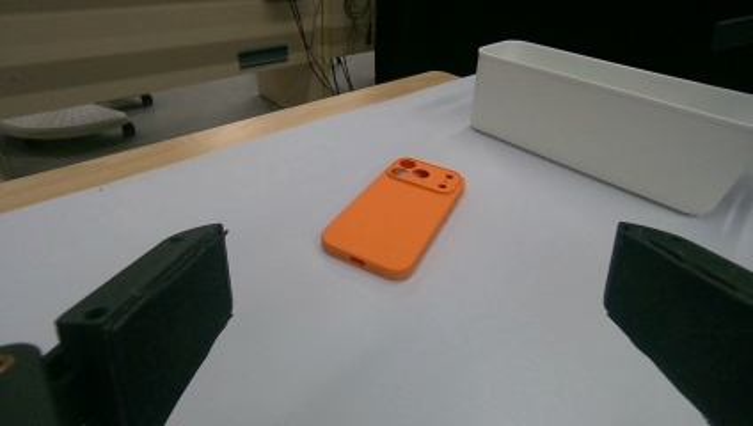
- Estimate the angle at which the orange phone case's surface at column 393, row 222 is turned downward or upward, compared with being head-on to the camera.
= Up by 51 deg
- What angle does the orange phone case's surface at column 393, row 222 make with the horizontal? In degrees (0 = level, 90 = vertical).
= 1 deg
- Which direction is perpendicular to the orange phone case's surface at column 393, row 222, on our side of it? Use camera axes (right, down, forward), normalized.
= x=0.06, y=-0.79, z=-0.62
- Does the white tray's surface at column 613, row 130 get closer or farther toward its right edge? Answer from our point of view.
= Closer
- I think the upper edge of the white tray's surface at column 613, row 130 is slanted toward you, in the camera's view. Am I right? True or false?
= True
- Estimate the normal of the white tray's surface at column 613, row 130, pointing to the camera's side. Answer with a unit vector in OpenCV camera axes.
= x=-0.71, y=0.43, z=-0.56
